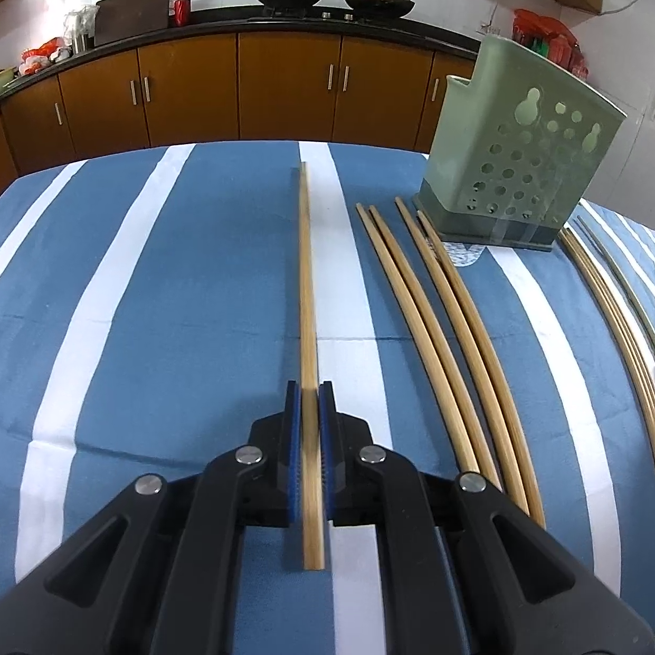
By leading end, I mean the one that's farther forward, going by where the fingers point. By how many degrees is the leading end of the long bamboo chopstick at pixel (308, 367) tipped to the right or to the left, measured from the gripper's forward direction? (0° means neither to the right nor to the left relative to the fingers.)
left by 2°

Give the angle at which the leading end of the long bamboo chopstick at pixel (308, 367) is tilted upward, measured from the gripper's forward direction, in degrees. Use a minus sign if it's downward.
36

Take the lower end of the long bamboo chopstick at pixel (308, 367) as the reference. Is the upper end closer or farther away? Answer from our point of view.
farther away

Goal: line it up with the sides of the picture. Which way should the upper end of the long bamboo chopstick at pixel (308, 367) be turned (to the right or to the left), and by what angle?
turn it right by 2°

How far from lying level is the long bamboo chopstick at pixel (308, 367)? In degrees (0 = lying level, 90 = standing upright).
0°

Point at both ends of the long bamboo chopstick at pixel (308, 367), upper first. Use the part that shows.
(303, 162) and (315, 569)

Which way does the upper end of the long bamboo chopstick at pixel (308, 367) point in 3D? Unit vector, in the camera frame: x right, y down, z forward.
[-0.06, -0.81, 0.58]

